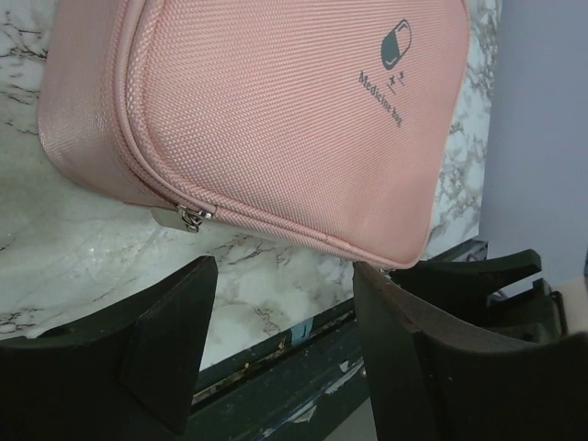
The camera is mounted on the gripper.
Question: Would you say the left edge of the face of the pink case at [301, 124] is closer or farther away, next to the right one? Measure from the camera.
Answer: closer

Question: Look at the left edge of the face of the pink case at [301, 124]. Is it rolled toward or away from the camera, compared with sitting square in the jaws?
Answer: toward

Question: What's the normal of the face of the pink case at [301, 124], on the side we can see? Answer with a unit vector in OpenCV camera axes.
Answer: (0.71, 0.19, -0.67)

